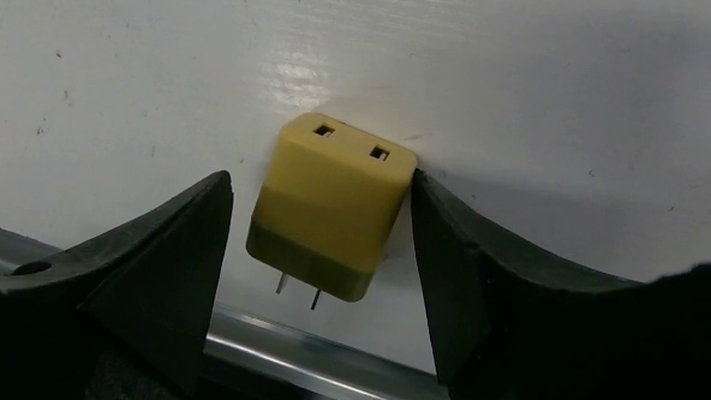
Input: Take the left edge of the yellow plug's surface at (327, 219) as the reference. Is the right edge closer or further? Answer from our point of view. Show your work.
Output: Normal (right, down, forward): (-0.21, 0.35, -0.91)
Result: closer
